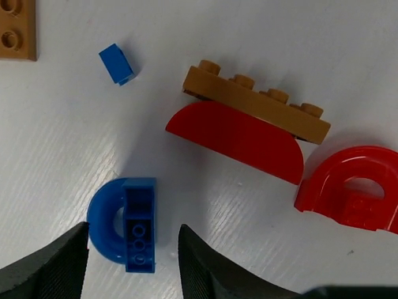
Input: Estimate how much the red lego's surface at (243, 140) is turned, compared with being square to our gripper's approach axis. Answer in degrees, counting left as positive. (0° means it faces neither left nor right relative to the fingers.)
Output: 6
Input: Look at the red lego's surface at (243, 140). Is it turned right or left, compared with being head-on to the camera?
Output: Right.
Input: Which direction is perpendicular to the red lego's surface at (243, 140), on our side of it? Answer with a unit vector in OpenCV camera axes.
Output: [0.07, 0.11, -0.99]
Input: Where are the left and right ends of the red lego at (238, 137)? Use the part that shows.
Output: (174, 108) and (308, 167)
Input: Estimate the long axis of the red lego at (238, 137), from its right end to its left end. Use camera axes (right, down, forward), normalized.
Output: [-0.91, -0.41, -0.11]
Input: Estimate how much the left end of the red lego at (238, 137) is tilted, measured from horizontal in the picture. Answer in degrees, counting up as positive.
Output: 24
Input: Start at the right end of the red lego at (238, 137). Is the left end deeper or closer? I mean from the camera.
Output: Closer.
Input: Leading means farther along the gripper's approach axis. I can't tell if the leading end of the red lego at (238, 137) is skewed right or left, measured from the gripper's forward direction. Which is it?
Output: Left.
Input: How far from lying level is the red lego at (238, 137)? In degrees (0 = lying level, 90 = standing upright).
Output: 0°.
